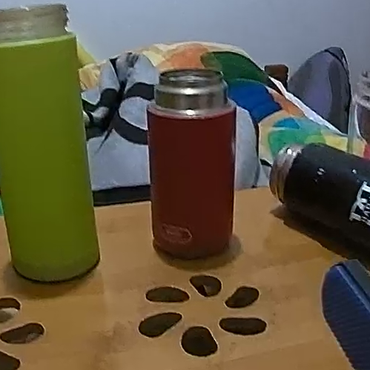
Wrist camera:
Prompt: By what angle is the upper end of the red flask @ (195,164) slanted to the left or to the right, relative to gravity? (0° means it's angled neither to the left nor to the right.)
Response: right by 2 degrees

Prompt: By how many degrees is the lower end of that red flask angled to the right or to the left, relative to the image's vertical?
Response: left by 1 degree

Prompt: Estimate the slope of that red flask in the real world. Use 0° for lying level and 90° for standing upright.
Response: 86 degrees

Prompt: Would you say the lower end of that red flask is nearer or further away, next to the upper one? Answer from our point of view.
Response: further away

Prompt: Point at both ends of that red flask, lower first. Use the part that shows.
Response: (192,258) and (195,70)

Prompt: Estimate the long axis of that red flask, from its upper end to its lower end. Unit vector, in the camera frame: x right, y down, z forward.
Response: x=-0.01, y=0.92, z=0.38

